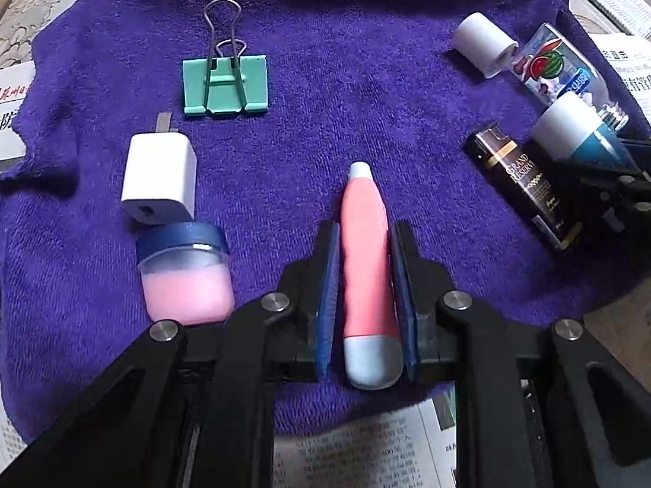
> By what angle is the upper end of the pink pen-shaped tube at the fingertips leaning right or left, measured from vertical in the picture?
left by 5°
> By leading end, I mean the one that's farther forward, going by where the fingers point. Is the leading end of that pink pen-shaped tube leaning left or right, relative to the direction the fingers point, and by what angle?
left by 5°
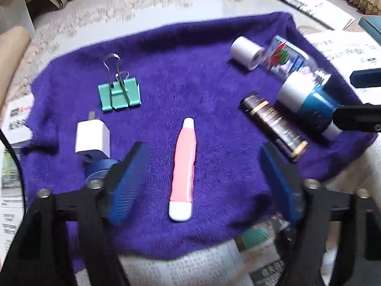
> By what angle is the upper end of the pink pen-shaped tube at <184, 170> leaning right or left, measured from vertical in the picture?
right by 5°
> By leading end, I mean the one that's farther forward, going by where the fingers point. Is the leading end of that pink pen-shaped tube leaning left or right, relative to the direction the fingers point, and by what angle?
right by 3°
